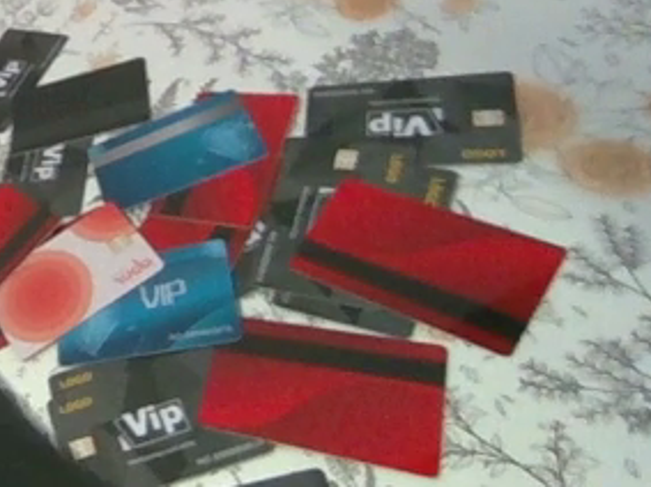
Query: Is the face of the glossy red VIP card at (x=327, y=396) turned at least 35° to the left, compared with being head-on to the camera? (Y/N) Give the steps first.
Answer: Normal (right, down, forward): x=-0.23, y=-0.57, z=-0.79
Result: N
